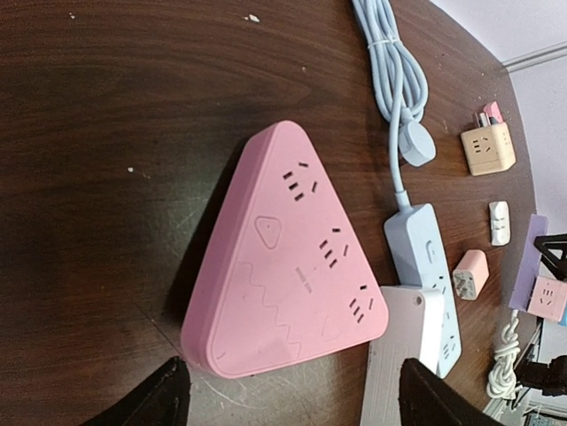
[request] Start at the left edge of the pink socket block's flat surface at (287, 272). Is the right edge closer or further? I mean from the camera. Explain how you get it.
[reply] Normal (right, down, forward): (0.63, -0.18, -0.76)
Result: further
